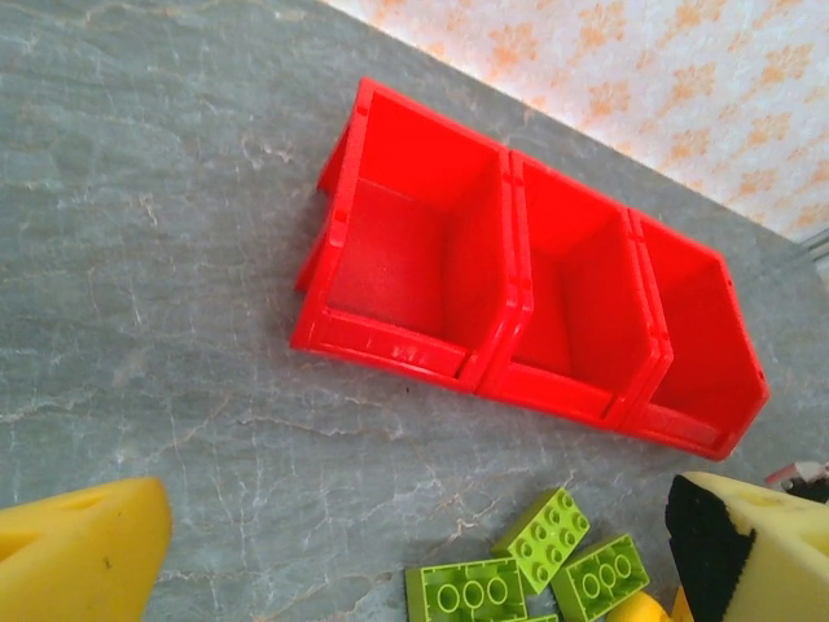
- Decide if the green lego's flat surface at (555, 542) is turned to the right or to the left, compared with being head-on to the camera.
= to the right
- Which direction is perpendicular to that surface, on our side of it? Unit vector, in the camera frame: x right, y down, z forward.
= [0.44, -0.47, -0.77]
